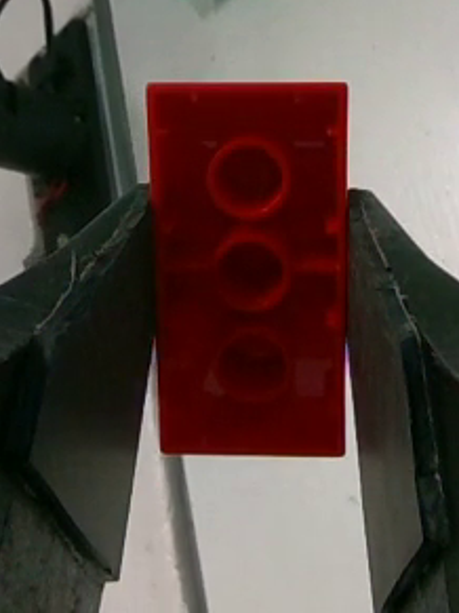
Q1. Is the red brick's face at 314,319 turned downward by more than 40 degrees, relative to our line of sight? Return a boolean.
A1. false

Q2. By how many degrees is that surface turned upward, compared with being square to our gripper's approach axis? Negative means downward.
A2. 44

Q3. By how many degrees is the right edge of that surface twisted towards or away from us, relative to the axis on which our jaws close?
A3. 3 degrees towards us

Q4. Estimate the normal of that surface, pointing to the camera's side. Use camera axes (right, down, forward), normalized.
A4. [-0.13, 0.33, -0.93]

